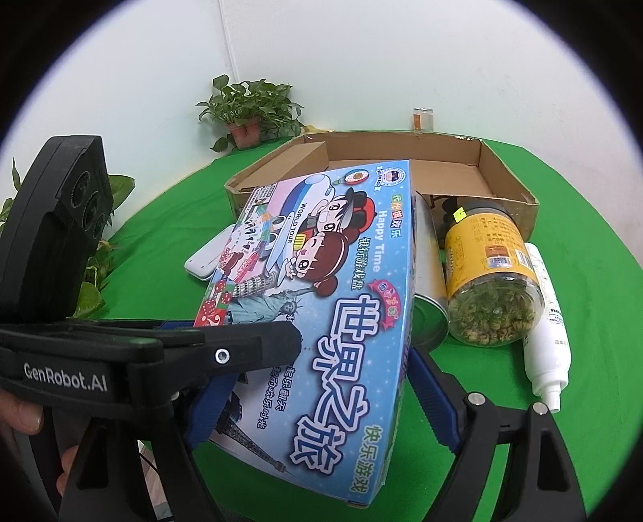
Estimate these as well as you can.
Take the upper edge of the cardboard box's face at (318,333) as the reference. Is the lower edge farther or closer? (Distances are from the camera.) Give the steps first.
Normal (right, down, forward): (-0.37, -0.49, -0.79)
Result: Closer
